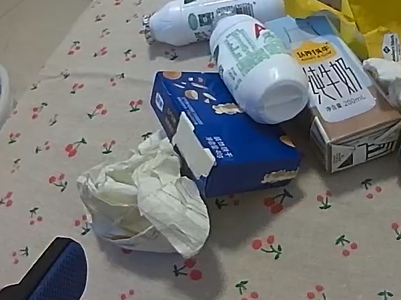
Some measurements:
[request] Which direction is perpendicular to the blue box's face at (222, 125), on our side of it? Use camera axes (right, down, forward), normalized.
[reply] x=0.23, y=-0.76, z=-0.61
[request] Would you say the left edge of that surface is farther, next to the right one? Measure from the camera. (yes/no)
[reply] No.
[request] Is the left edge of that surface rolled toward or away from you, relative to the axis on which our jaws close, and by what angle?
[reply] 18 degrees toward.
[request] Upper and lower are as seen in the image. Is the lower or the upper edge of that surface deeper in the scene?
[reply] Upper.
